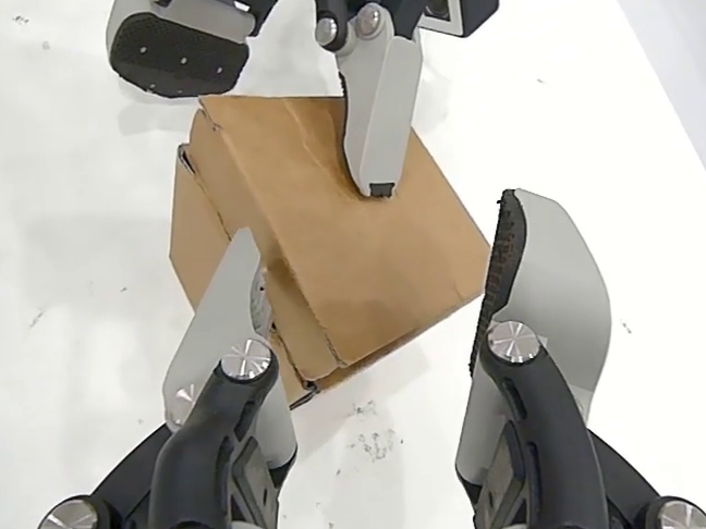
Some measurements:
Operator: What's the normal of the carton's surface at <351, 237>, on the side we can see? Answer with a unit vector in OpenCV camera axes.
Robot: [0.43, -0.42, -0.80]
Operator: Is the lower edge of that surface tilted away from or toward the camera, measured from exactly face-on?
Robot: Toward
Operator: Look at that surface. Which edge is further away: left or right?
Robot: Right
